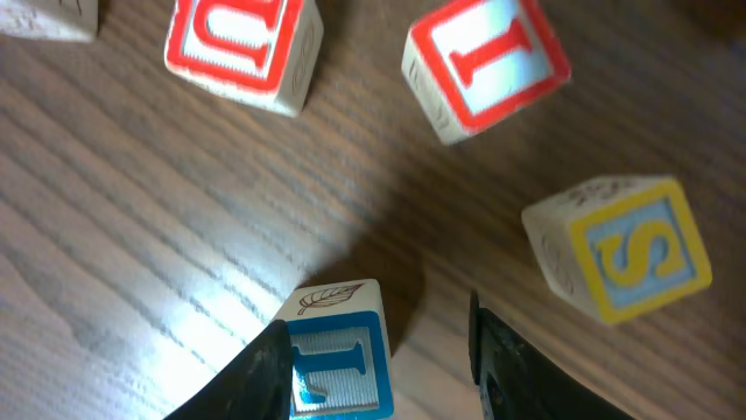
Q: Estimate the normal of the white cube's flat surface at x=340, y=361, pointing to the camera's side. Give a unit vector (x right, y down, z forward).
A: (0.03, 0.04, -1.00)
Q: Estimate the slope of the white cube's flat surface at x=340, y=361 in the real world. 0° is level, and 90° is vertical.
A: 3 deg
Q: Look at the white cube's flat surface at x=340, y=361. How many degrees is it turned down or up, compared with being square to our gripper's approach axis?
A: 22 deg up
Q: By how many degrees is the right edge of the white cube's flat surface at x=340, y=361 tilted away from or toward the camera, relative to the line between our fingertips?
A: 2 deg away
